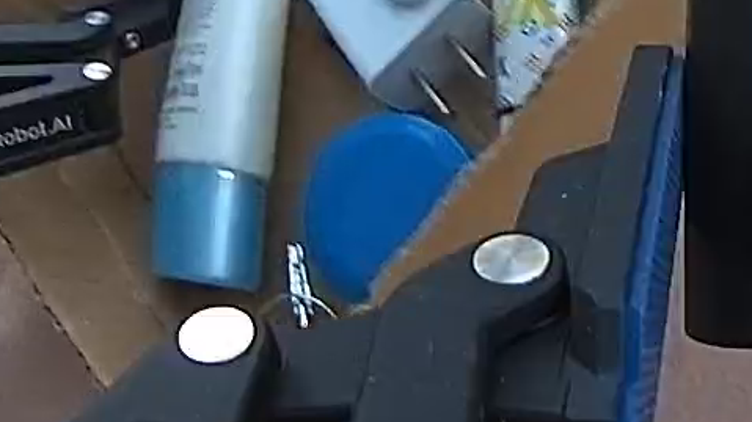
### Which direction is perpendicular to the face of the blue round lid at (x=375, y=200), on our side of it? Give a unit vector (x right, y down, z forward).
(-0.50, -0.15, -0.85)

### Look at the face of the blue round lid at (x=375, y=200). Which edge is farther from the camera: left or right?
left

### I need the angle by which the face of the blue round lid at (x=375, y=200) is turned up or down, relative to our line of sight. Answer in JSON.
{"direction": "up", "degrees": 11}

